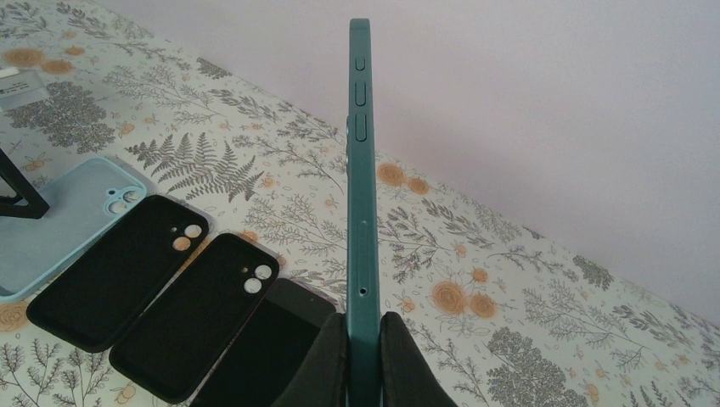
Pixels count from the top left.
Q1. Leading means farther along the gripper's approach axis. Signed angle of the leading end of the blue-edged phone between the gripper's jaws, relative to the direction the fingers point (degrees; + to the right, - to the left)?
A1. -2

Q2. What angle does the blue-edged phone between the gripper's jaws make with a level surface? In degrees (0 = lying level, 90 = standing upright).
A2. 7°.

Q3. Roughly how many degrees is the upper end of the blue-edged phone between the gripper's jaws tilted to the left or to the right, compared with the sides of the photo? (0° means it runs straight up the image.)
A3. Left by 1°.

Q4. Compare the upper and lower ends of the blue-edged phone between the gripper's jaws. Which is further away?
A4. Upper.

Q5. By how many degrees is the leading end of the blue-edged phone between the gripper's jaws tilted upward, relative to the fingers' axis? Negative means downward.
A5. 36

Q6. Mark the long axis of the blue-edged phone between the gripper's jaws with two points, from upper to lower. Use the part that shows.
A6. (359, 18) and (365, 406)

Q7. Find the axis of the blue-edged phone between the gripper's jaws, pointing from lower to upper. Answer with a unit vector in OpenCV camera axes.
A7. (-0.01, -0.87, 0.48)

